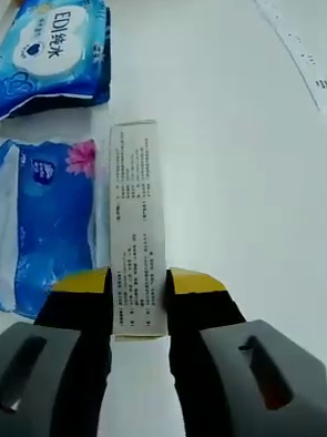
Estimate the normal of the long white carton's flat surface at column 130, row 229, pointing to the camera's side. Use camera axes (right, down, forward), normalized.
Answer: [0.05, -0.16, -0.99]
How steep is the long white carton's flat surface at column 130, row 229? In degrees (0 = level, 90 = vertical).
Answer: 4 deg
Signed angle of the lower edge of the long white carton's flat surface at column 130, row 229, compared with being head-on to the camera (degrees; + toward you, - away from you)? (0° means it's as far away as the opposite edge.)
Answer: 7
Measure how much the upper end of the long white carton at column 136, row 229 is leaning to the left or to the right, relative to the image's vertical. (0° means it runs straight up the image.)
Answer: 1 deg left
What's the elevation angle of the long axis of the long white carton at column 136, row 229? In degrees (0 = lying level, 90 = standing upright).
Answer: 4 deg
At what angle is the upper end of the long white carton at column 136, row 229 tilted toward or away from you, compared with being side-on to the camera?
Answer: 8 deg away
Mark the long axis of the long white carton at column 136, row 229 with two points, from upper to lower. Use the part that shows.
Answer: column 135, row 120 and column 139, row 337
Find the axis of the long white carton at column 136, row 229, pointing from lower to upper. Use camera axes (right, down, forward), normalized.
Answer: [-0.05, -0.99, 0.15]
